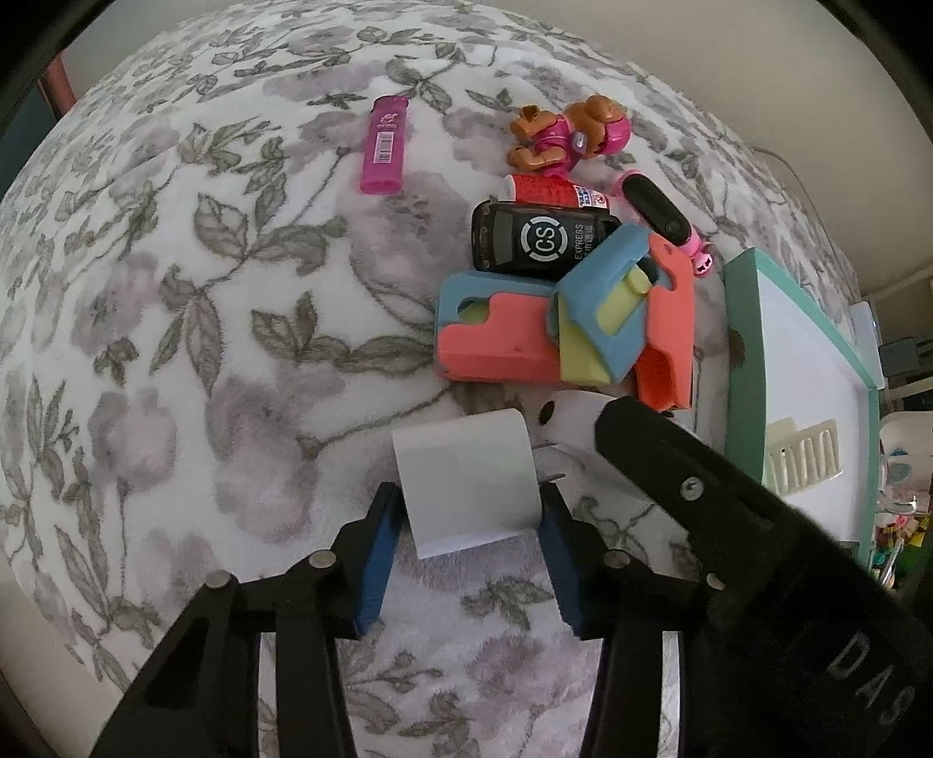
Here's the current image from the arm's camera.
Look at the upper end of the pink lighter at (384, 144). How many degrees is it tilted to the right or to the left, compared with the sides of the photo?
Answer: to the right by 8°
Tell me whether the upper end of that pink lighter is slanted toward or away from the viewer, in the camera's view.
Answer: away from the viewer
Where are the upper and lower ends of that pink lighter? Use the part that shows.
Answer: (392, 95) and (379, 194)
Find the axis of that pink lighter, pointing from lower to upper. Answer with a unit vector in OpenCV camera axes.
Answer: (-0.05, -0.98, 0.20)
